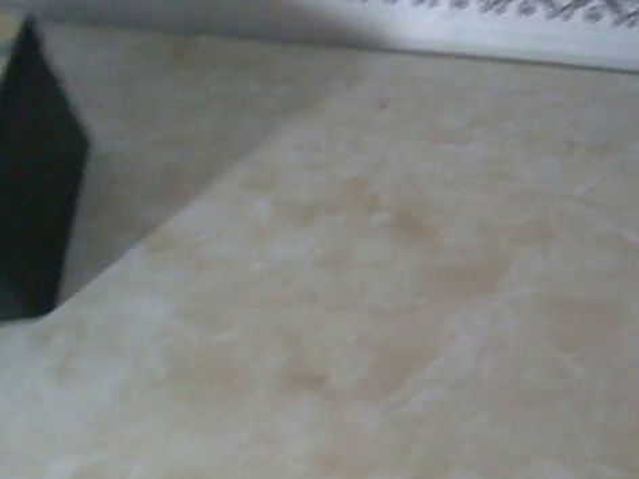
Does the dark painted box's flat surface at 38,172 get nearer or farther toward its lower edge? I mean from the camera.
nearer
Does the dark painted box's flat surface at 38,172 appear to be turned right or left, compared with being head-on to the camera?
right
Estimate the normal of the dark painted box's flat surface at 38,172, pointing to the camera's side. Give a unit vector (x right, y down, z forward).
x=0.99, y=-0.10, z=0.03
